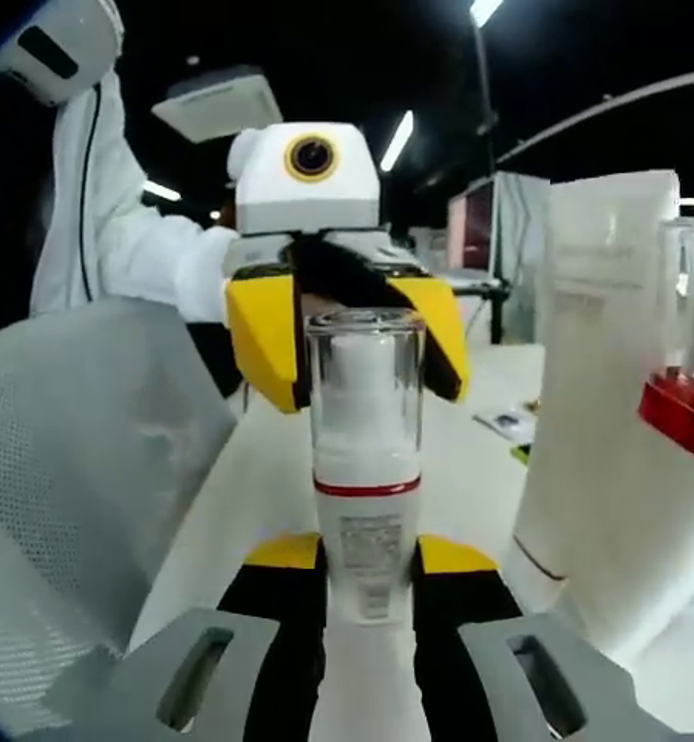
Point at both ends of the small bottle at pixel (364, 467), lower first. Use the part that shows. (377, 623) and (354, 309)
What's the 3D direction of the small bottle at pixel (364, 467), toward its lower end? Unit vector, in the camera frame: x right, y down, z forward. (0.07, 0.99, 0.13)
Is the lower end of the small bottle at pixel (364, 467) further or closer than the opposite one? Further
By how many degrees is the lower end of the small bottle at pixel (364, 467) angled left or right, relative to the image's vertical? 4 degrees right
